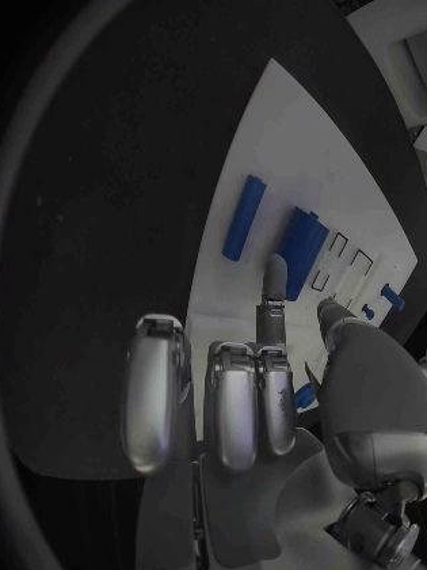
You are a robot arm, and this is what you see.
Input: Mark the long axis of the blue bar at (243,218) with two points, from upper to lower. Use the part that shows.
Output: (259,179) and (229,259)
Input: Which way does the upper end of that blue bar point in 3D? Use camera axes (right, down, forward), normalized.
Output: [0.30, -0.84, -0.45]
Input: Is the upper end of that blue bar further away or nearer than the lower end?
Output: Nearer
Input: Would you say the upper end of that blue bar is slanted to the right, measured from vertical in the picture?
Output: Yes
